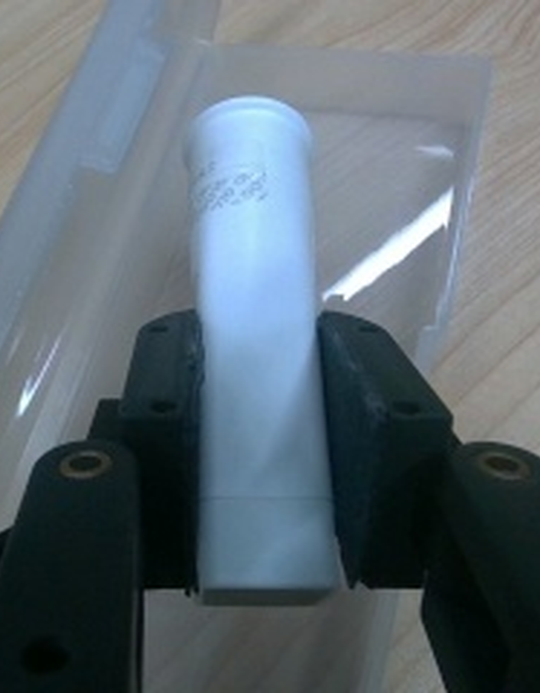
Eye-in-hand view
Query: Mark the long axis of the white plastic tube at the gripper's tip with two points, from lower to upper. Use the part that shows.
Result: (x=261, y=604) and (x=268, y=98)
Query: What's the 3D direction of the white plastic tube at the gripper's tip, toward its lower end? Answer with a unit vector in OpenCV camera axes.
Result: (-0.01, 0.94, -0.35)
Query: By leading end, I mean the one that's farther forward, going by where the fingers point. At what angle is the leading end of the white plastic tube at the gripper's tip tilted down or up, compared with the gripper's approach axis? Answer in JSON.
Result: {"direction": "up", "degrees": 52}
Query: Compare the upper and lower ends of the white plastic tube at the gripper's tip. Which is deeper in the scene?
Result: the upper end
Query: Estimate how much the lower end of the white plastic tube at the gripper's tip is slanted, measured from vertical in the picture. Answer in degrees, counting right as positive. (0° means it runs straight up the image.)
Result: -1
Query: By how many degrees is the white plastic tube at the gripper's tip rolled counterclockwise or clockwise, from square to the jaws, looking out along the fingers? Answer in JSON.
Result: {"direction": "clockwise", "degrees": 3}
